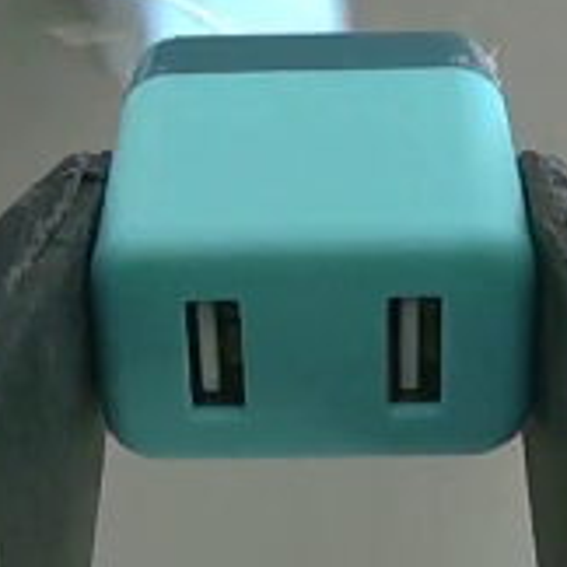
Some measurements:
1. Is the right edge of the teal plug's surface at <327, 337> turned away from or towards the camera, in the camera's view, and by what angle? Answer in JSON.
{"direction": "towards", "degrees": 1}
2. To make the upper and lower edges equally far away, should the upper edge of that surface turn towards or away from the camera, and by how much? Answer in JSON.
{"turn": "away", "degrees": 32}
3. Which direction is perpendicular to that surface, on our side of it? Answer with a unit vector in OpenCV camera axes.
(-0.05, 0.50, -0.87)
